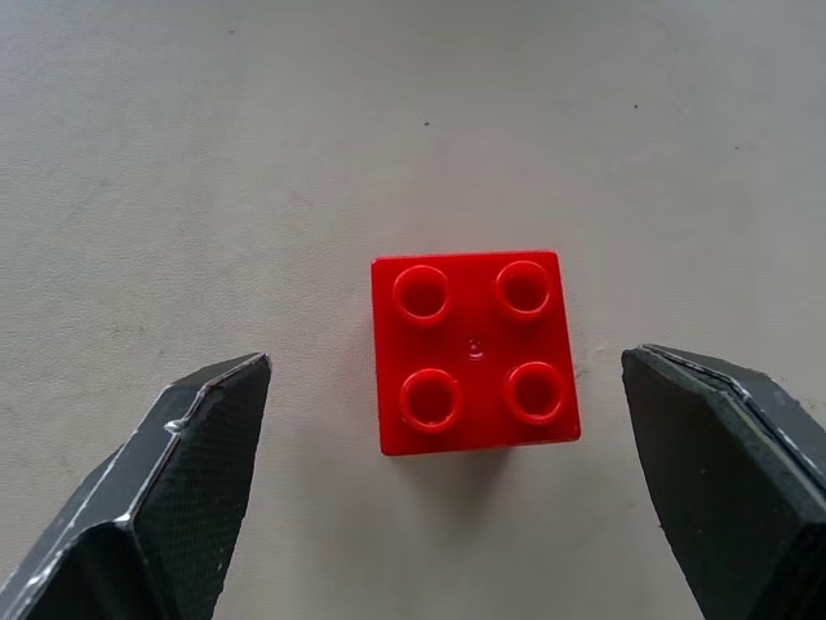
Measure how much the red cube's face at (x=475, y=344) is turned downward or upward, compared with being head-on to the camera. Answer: 7 deg up
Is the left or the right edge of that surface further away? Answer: Right
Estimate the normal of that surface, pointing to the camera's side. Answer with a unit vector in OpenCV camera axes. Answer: x=0.08, y=-0.19, z=-0.98
